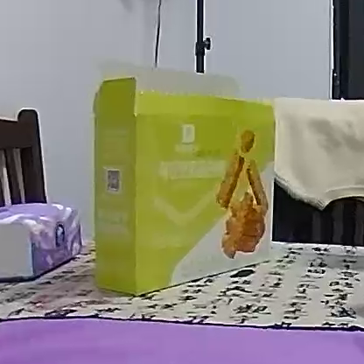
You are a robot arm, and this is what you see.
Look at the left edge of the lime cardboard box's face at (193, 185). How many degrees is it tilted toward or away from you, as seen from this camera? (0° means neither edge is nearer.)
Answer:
51° toward me.
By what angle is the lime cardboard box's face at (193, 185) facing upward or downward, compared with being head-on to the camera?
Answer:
7° downward.
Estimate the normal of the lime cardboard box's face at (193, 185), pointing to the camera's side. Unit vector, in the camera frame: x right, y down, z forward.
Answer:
(0.77, 0.07, -0.64)
